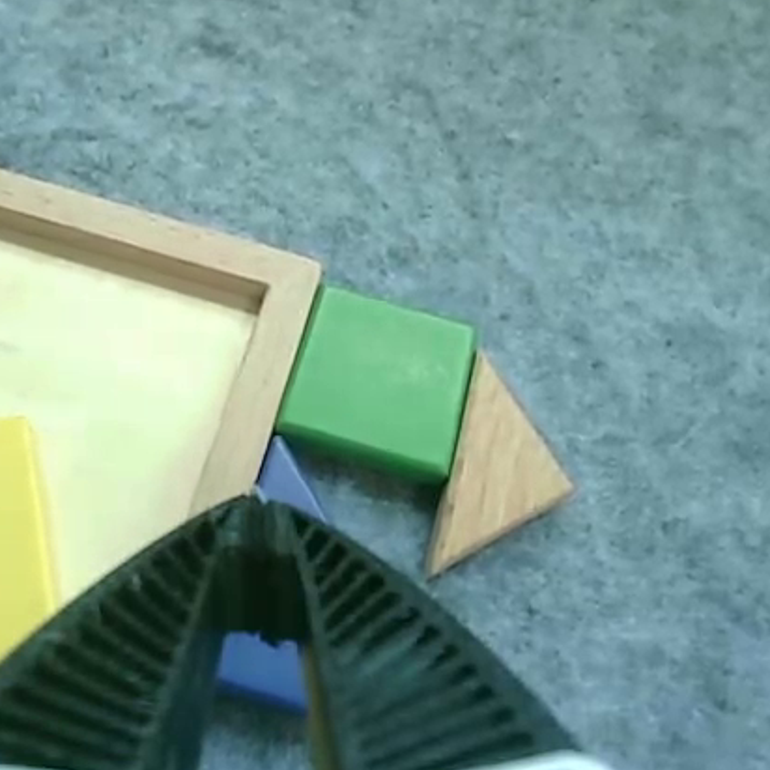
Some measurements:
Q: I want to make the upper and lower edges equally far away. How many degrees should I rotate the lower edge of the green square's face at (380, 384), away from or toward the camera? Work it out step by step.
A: Normal (right, down, forward): x=0.13, y=-0.43, z=-0.89
Result: turn it 26 degrees away from the camera
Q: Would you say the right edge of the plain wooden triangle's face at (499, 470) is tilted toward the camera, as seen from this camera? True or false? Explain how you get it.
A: Normal (right, down, forward): x=0.18, y=-0.36, z=-0.91
Result: false
